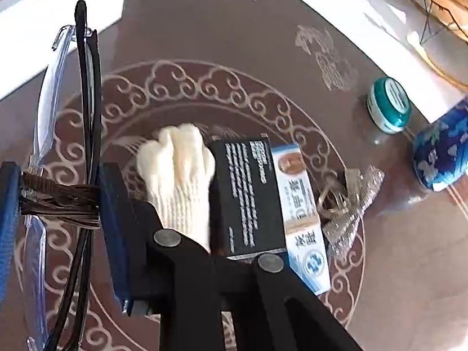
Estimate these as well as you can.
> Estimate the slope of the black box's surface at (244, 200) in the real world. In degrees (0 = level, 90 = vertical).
1°
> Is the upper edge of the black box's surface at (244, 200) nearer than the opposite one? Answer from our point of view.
no
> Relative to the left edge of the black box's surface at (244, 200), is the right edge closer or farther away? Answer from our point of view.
farther away
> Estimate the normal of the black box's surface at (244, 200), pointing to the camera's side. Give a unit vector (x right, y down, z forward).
(0.41, -0.33, -0.85)
